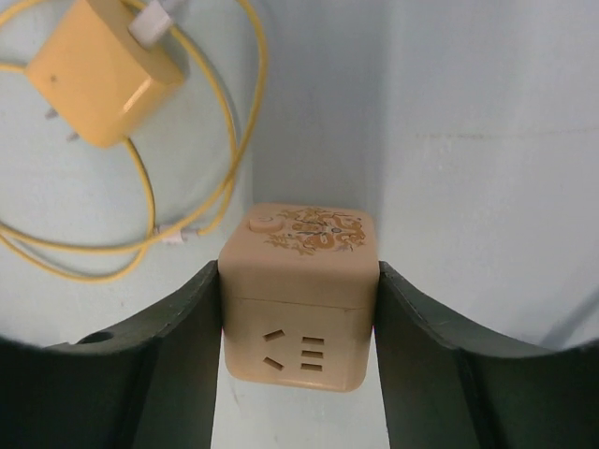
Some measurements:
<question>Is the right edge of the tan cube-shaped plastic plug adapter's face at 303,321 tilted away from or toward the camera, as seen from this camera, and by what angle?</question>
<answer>Toward by 8°</answer>
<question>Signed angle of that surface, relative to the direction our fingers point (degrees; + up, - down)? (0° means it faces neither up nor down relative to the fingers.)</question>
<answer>28</answer>
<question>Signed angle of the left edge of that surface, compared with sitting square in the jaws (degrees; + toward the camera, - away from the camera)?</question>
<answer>-6</answer>
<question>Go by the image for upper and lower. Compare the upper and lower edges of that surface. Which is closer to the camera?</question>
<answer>Upper</answer>
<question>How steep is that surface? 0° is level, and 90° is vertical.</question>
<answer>2°</answer>
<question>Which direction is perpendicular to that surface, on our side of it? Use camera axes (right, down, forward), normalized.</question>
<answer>[-0.12, 0.38, -0.92]</answer>
